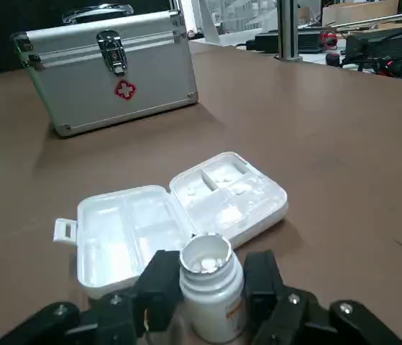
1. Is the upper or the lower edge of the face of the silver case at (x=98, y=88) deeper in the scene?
the lower edge
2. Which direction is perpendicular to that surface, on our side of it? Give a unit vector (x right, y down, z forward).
(0.32, 0.44, -0.84)
